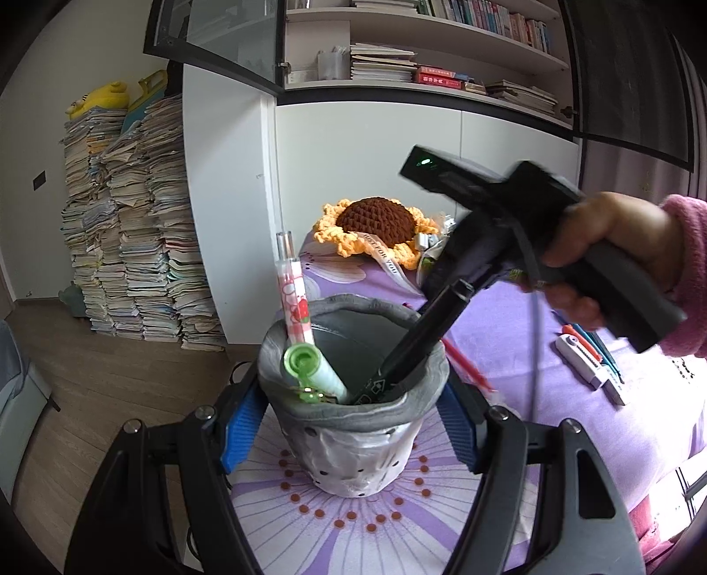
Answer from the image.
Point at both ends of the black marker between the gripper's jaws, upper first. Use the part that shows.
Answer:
(467, 282) and (357, 409)
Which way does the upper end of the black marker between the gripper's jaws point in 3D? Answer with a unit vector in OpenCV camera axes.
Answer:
(0.47, -0.77, -0.44)
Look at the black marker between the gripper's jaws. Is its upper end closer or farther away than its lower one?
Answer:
closer
